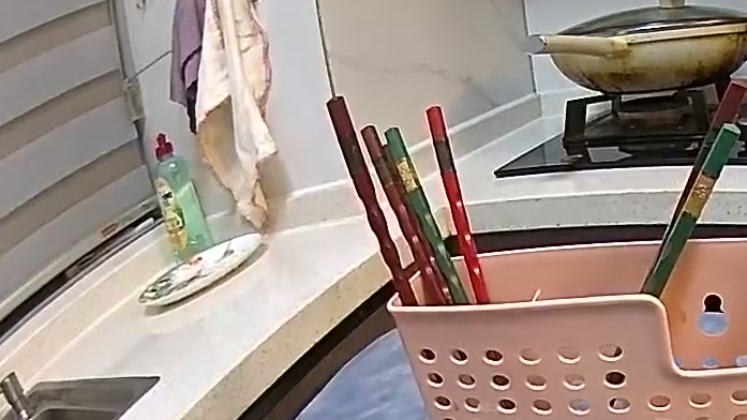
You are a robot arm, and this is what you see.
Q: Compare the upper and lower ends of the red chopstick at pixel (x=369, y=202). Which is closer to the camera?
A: the upper end
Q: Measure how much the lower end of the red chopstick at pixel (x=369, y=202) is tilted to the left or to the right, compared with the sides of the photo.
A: to the right by 20°
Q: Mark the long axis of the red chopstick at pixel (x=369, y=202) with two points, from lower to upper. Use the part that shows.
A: (x=411, y=308) and (x=332, y=96)
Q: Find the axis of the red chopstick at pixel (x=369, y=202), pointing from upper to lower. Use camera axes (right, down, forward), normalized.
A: (0.38, 0.91, 0.16)
